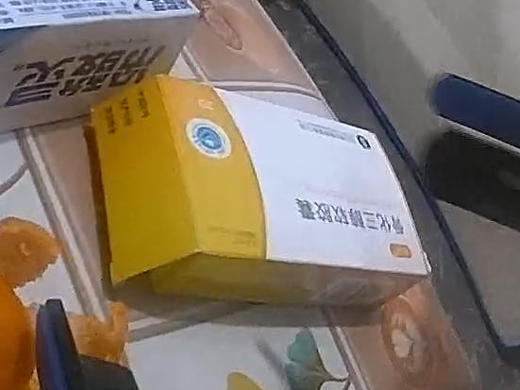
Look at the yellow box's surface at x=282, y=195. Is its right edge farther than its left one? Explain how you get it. Normal (right, down, forward): [0.57, -0.53, -0.62]
Result: yes
